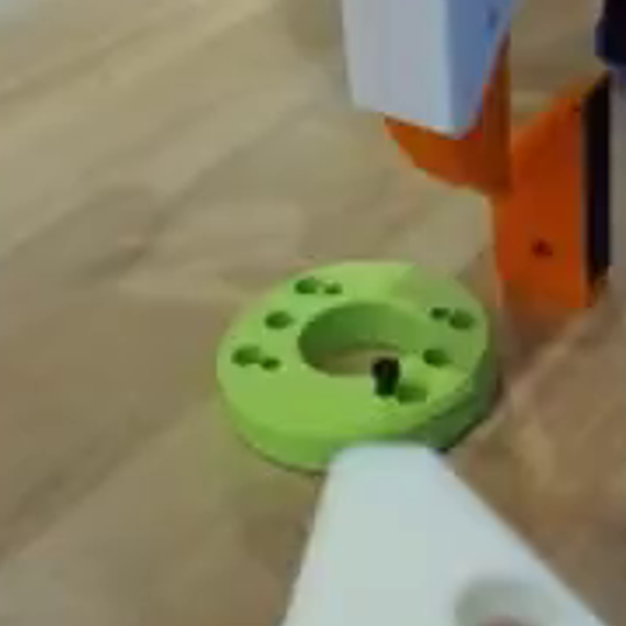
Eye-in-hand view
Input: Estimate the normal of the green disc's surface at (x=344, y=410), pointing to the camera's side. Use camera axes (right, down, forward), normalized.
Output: (-0.15, -0.77, -0.62)
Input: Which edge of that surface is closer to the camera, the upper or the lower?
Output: Lower.
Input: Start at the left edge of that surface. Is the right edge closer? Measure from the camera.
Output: Yes.
